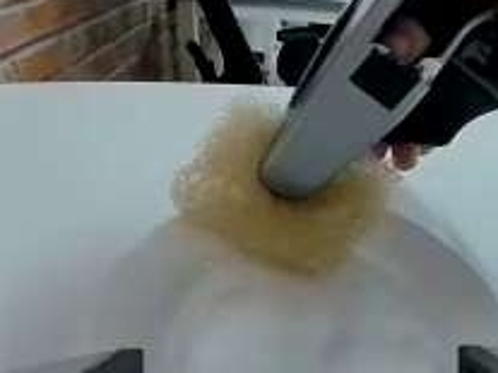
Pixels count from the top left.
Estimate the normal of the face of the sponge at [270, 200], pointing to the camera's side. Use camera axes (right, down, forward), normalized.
[-0.02, -0.01, -1.00]

